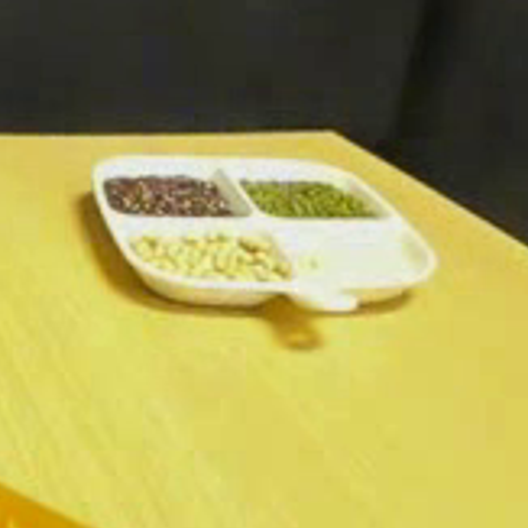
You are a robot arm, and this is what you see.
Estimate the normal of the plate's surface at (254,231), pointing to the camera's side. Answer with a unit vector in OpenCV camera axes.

[0.26, -0.87, -0.42]

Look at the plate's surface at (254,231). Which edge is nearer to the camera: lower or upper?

Lower

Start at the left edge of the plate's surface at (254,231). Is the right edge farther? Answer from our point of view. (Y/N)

Y

